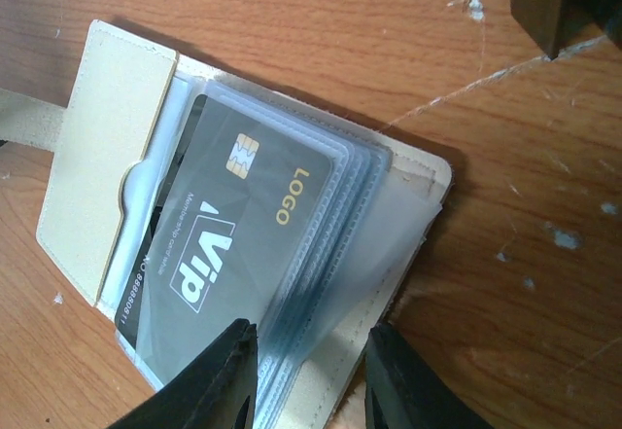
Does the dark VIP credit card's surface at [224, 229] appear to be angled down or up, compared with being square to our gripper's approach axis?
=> up
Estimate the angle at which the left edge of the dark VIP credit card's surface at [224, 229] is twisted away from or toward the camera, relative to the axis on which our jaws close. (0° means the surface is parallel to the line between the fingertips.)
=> 29° away
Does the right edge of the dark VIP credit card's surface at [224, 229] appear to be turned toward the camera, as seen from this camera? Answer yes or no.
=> yes
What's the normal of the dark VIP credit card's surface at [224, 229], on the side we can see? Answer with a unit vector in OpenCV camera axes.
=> (-0.50, -0.02, -0.86)
